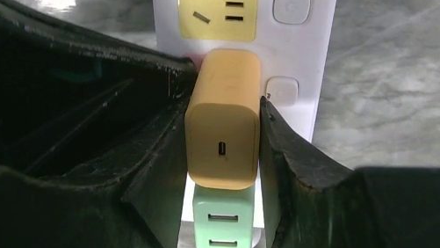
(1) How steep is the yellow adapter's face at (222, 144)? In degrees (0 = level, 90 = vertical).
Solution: 4°
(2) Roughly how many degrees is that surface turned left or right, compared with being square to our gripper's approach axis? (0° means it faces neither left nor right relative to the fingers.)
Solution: 3° left
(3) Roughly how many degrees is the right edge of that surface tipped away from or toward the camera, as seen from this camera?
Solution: 6° toward the camera
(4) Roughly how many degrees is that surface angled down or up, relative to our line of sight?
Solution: 38° down
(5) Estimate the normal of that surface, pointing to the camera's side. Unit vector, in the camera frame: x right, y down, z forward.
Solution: (-0.10, 0.57, -0.82)
